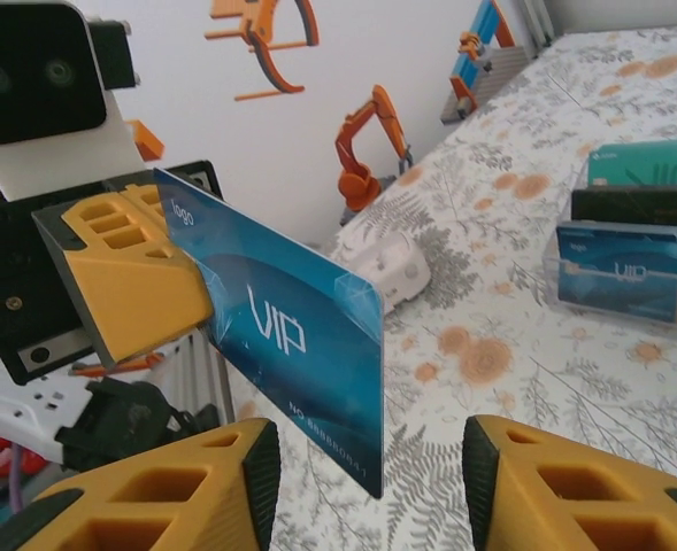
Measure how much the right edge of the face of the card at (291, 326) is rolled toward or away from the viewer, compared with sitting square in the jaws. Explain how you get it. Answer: Normal (right, down, forward): x=-0.75, y=0.34, z=-0.57
Line between the fingertips: x=1.00, y=-0.01, z=-0.07
Result: 45° toward the viewer
